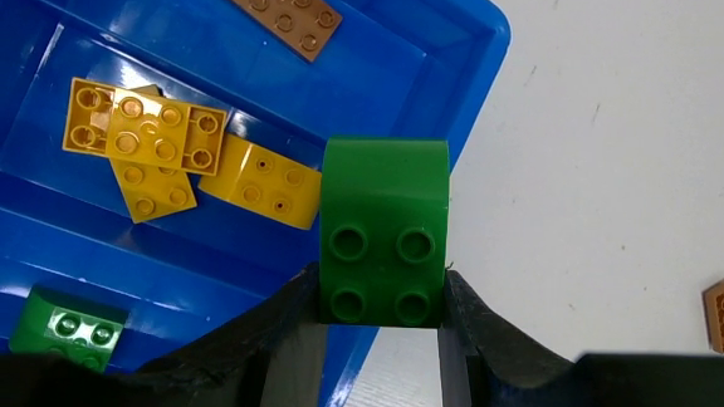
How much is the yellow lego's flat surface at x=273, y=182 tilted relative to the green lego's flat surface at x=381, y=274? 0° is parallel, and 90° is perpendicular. 18°
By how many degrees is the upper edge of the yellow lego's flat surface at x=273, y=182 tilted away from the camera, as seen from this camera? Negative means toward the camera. -4
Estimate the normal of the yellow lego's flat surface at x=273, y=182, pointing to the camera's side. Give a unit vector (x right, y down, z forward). (0.25, 0.12, -0.96)
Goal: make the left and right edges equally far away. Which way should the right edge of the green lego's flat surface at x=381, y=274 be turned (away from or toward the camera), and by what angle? Turn it away from the camera by 1°
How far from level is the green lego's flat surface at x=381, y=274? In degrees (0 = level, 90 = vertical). 21°
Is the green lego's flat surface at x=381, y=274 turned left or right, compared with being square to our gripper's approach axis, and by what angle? Right by 2°
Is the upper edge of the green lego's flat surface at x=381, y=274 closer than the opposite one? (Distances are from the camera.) Yep
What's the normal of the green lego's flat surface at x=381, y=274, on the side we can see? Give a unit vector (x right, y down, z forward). (-0.06, 0.22, -0.97)
